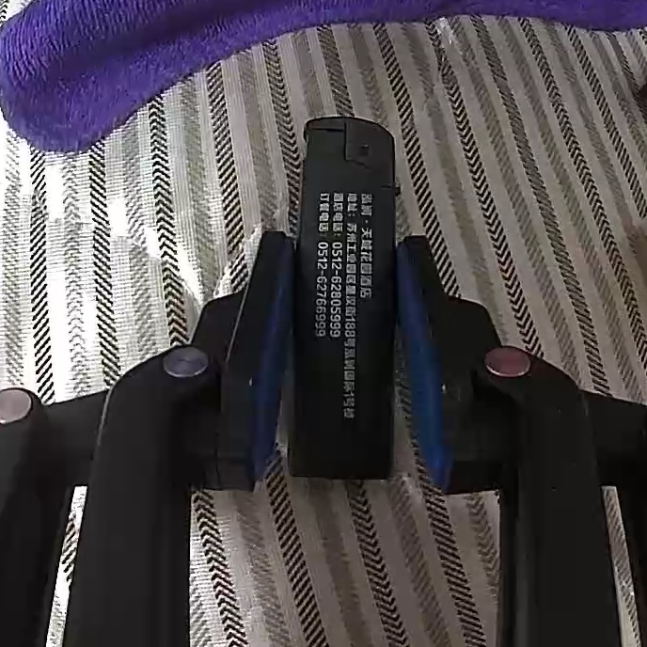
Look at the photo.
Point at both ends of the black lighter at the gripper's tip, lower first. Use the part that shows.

<343, 478> and <347, 117>

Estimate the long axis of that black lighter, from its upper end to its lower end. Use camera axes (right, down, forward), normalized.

[-0.02, 1.00, -0.08]

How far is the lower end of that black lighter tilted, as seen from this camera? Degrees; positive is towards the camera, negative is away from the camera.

8

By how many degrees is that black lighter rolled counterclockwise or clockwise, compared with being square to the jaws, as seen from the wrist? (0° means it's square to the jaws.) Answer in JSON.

{"direction": "clockwise", "degrees": 1}

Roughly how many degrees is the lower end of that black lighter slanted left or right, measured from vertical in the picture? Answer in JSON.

{"direction": "left", "degrees": 1}

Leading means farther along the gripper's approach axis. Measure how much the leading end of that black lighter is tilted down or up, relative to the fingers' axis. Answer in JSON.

{"direction": "up", "degrees": 48}

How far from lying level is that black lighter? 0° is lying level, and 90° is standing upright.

5 degrees

